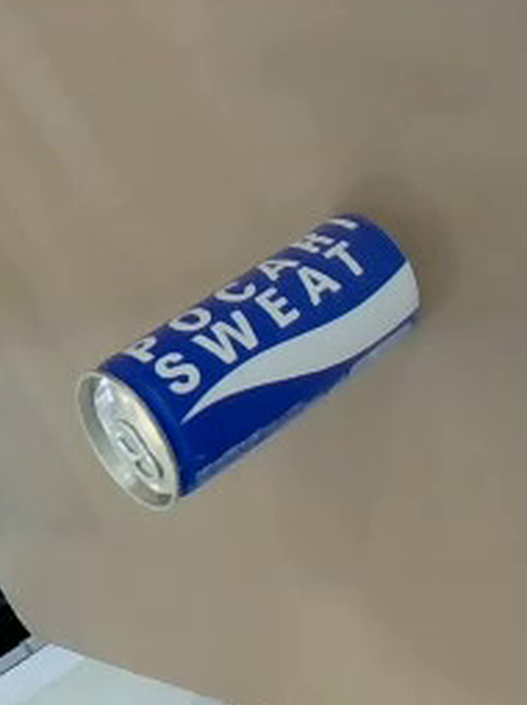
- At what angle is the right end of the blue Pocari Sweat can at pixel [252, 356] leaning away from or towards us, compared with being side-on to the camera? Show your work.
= Ends: right [392, 239]; left [108, 470]
Axis, left to right (right, down, forward): [0.65, -0.52, 0.56]
Result: away by 35°
